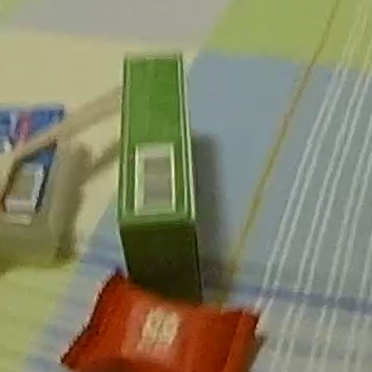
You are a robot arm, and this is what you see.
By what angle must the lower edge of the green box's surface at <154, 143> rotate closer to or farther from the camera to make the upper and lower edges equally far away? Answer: Turn it 49° farther from the camera.
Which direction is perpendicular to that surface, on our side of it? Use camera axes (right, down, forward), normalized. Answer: [-0.08, -0.71, -0.70]
